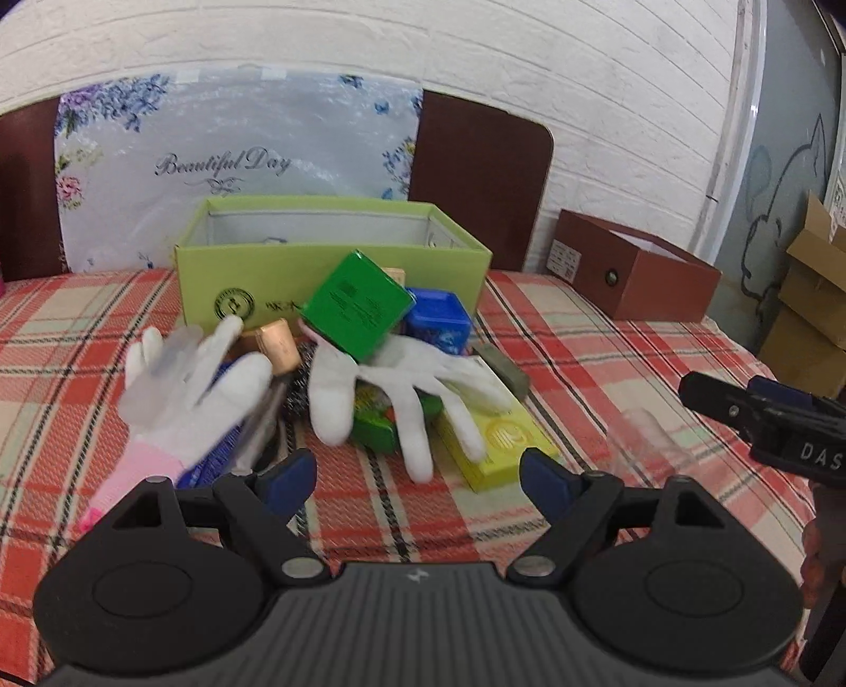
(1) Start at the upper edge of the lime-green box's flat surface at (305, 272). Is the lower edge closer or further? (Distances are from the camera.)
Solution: further
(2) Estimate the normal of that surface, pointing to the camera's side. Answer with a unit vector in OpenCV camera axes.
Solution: x=0.32, y=0.59, z=-0.74
